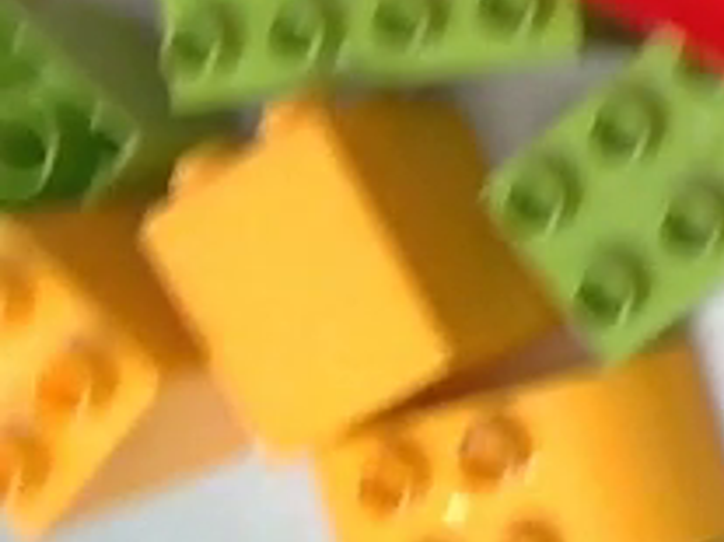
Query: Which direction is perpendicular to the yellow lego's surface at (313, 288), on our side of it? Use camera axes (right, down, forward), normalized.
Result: [-0.57, 0.16, -0.81]
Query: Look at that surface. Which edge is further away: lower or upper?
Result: Lower
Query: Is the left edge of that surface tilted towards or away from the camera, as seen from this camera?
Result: Away
